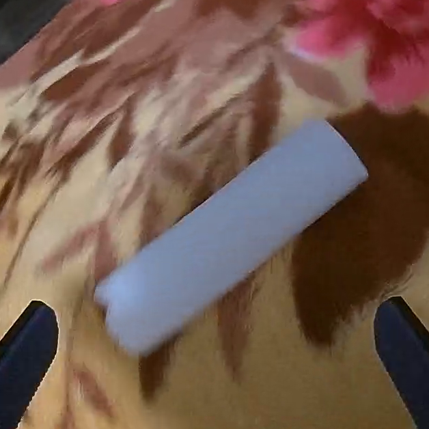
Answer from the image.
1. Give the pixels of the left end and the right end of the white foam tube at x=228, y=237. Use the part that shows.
x=109, y=331 and x=345, y=139
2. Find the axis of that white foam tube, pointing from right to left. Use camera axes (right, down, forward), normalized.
[-0.78, 0.63, 0.01]
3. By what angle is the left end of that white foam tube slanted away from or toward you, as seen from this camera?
1 degree away from me
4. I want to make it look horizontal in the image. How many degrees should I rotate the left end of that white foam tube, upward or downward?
turn it 39 degrees upward
